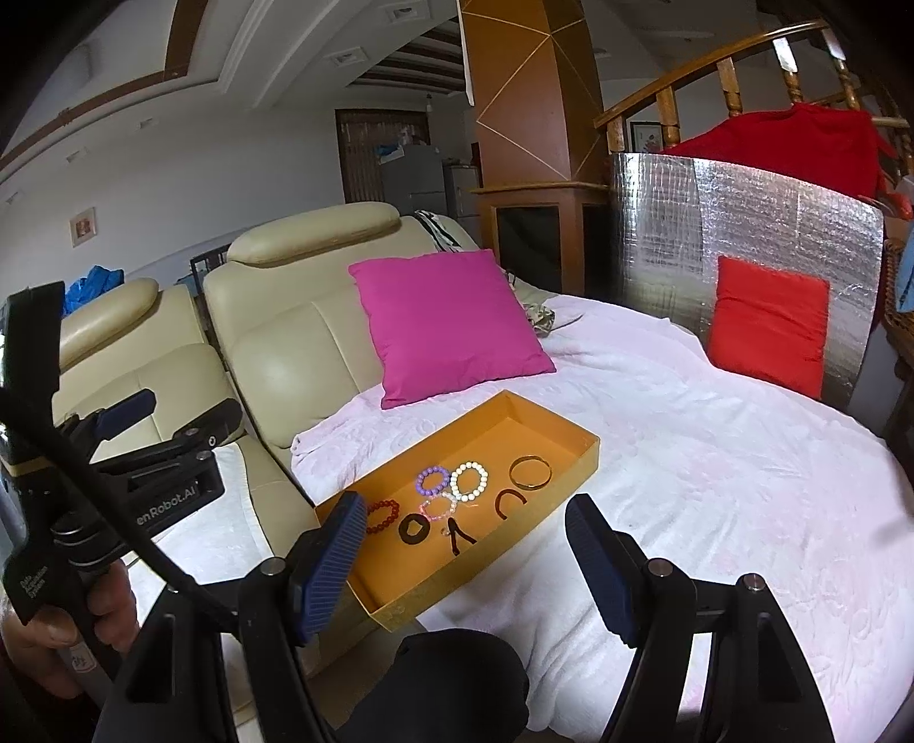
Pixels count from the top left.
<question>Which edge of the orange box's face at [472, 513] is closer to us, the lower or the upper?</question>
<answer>the lower edge</answer>
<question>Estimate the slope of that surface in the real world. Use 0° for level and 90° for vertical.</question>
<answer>6°</answer>
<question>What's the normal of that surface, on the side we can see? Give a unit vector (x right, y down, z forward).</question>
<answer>x=-0.20, y=-0.85, z=-0.49</answer>
